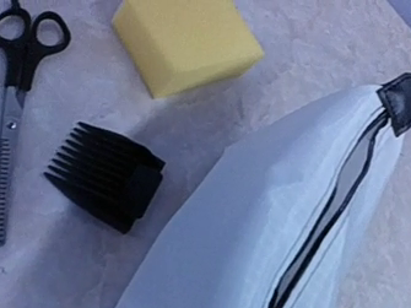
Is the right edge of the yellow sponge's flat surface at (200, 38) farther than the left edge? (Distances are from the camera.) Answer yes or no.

Yes.

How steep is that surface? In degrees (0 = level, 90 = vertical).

1 degree.

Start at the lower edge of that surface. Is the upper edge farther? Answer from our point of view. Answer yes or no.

Yes.

